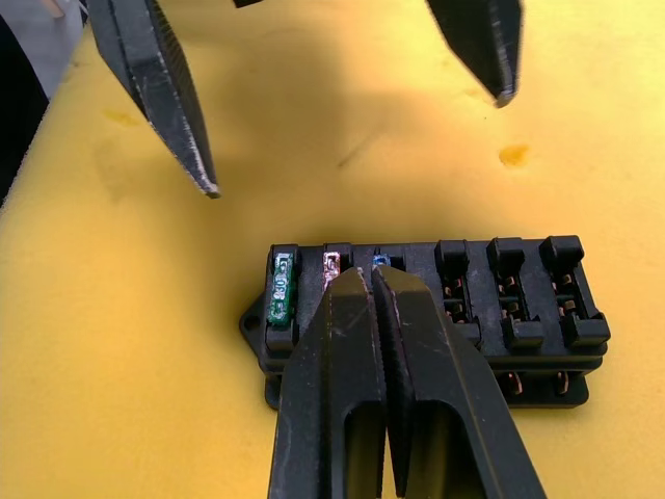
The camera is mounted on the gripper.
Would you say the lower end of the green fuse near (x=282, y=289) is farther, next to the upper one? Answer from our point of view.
nope
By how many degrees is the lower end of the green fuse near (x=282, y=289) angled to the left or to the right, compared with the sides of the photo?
left by 5 degrees
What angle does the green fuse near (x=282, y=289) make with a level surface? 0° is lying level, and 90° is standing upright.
11 degrees
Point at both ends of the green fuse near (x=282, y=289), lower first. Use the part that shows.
(x=279, y=325) and (x=285, y=253)
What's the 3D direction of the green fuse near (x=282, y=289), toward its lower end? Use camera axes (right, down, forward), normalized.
x=0.00, y=0.79, z=-0.61
